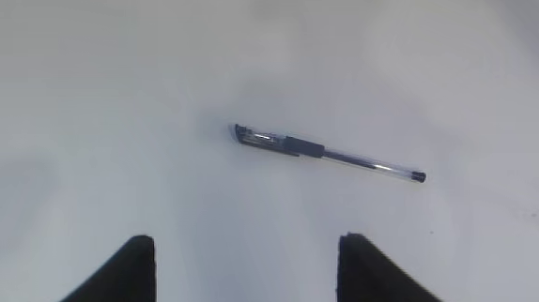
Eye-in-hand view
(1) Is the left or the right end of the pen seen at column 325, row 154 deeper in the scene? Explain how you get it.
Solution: Ends: right column 426, row 177; left column 233, row 132
Axis, left to right (right, down, forward): x=0.94, y=0.21, z=0.25
Result: the right end
